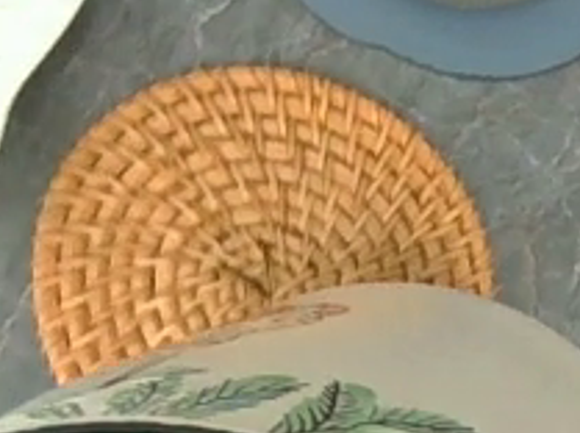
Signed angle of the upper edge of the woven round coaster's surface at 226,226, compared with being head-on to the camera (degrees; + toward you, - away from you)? -14
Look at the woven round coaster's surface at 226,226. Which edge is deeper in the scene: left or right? The left edge
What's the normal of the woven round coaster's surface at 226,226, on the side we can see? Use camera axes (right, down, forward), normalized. (-0.17, -0.25, -0.95)
